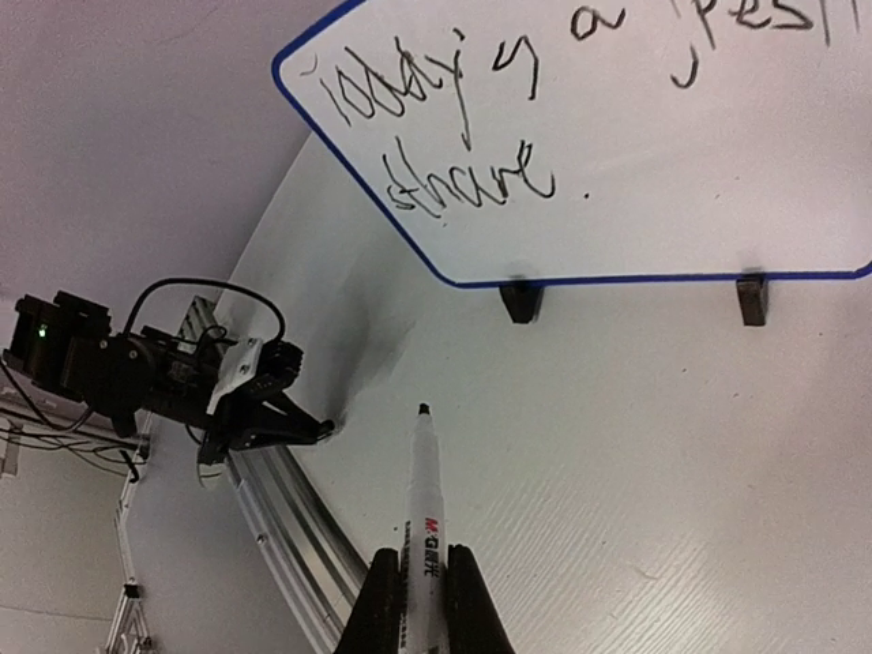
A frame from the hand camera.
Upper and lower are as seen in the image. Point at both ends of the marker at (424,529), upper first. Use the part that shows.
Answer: (427,405) and (420,653)
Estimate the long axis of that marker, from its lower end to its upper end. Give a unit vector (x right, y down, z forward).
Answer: [0.00, -0.45, 0.89]
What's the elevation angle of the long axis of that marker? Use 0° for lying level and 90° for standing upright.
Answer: 29°
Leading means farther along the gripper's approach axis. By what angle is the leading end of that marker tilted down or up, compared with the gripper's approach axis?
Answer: 1° up
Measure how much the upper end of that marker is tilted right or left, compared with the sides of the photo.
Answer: 2° right
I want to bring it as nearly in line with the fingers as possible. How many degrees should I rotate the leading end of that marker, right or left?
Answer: Turn it 1° left
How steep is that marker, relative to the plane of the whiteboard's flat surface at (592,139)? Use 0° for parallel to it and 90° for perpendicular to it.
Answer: 48°
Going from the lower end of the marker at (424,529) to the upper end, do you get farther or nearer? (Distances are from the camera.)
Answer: Farther
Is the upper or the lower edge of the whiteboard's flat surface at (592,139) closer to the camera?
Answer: The upper edge
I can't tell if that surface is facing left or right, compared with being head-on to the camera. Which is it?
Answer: Left
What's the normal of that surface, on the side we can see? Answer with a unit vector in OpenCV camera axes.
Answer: [-0.42, 0.80, -0.42]
